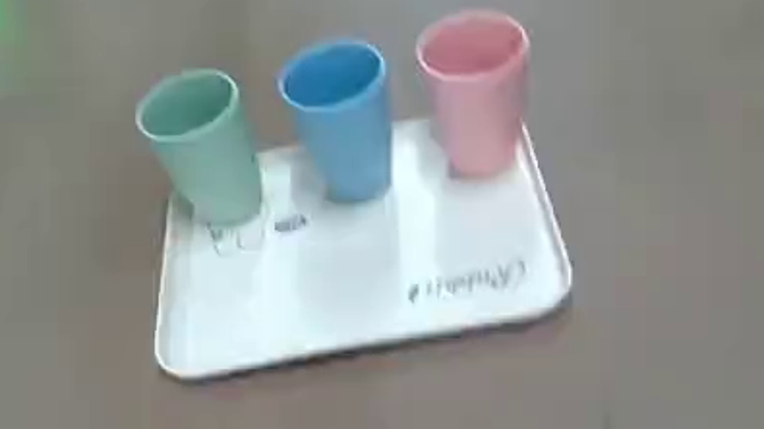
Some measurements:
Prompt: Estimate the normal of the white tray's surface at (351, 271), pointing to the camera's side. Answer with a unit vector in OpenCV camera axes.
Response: (-0.18, -0.69, -0.70)

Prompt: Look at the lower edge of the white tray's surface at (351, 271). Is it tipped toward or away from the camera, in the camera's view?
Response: toward the camera

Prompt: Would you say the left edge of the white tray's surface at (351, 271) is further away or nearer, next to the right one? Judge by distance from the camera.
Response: further away

